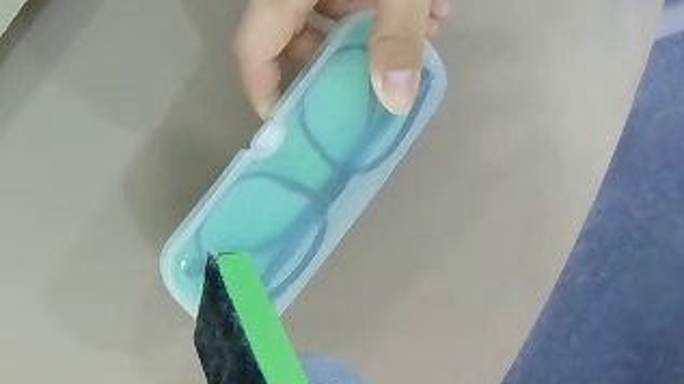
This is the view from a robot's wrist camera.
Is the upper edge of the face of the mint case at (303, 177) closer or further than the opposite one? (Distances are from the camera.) closer
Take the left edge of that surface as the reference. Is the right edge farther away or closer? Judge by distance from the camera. farther away
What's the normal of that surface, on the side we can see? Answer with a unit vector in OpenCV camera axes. x=0.32, y=0.23, z=-0.92
